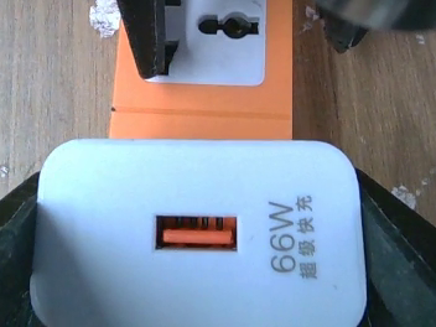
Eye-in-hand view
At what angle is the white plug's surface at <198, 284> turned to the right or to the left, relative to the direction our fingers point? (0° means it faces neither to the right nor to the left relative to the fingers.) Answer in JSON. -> {"direction": "left", "degrees": 3}
